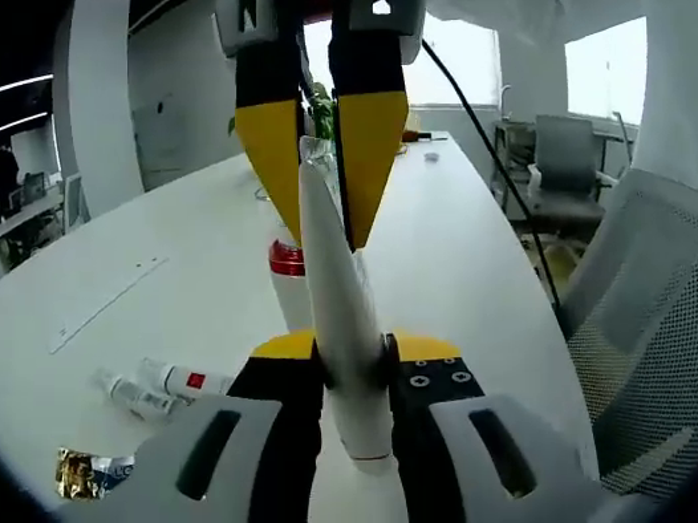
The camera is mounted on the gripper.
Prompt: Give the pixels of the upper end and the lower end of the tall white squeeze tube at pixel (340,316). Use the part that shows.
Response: (308,153) and (381,473)

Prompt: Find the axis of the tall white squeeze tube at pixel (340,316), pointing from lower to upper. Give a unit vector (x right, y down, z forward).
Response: (-0.19, -0.97, -0.16)

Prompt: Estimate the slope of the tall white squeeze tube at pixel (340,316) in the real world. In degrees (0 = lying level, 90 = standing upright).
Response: 67°.

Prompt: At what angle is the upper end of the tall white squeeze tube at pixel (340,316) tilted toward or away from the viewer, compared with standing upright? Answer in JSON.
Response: {"direction": "away", "degrees": 23}

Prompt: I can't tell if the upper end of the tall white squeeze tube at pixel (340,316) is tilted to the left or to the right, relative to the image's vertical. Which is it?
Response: Left.

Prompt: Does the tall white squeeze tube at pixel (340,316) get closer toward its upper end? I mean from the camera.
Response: Yes.

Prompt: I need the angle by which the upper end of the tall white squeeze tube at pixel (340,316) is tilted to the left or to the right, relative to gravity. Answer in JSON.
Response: {"direction": "left", "degrees": 4}

